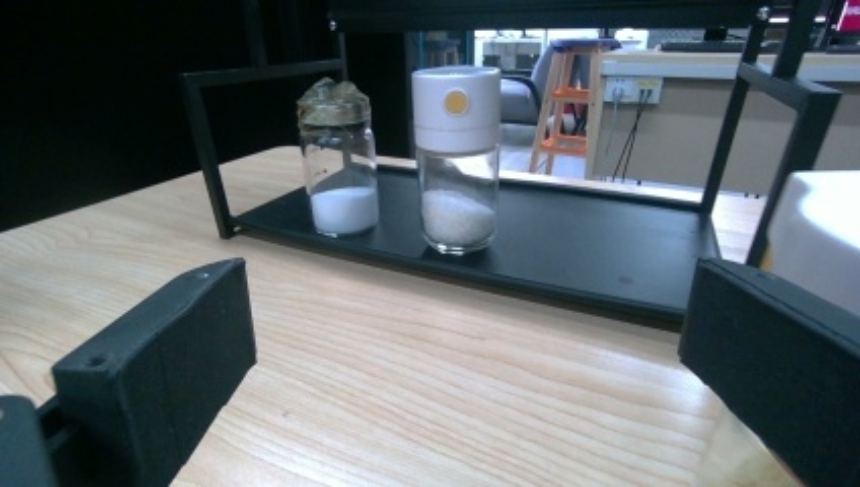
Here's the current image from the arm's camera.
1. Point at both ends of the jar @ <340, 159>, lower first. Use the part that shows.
<348, 235> and <331, 79>
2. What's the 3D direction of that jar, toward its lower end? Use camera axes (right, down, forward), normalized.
(0.03, 0.91, 0.40)
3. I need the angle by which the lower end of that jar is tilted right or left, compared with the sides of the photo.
right by 6°
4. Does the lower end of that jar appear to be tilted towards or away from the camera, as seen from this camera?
away
